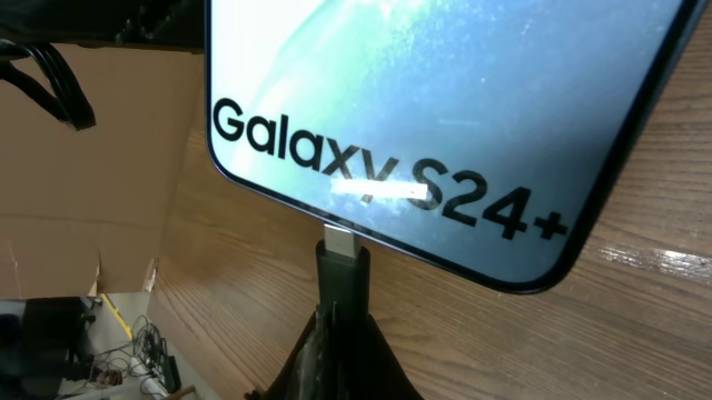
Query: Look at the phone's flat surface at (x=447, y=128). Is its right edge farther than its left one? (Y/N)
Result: N
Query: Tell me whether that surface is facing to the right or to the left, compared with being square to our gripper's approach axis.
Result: left
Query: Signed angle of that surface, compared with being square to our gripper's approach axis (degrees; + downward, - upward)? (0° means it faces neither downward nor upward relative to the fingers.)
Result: -9
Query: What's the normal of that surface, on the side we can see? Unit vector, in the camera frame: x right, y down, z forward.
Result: [-0.39, 0.25, -0.89]
